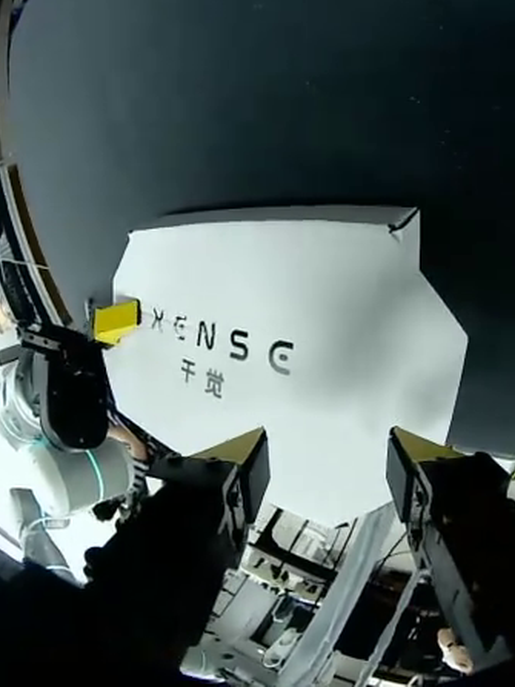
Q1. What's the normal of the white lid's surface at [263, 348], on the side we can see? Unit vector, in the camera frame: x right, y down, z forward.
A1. (-0.62, 0.03, -0.79)

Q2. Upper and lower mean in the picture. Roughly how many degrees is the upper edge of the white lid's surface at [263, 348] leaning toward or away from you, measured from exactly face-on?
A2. 3° toward me.

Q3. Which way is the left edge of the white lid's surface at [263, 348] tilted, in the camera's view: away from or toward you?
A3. Away from me.

